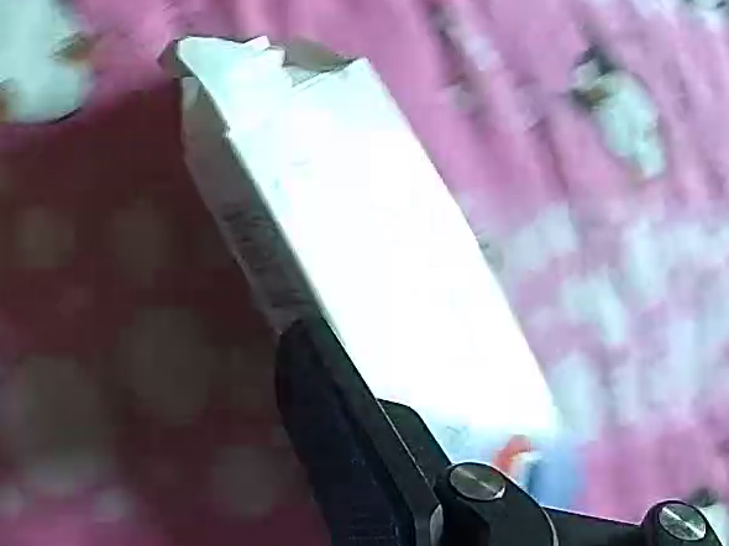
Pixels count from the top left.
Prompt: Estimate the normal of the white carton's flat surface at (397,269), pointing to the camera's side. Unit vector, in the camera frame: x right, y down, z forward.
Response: x=0.63, y=-0.22, z=-0.75

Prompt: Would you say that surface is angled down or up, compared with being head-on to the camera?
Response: up

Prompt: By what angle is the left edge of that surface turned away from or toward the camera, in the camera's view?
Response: toward the camera by 42°

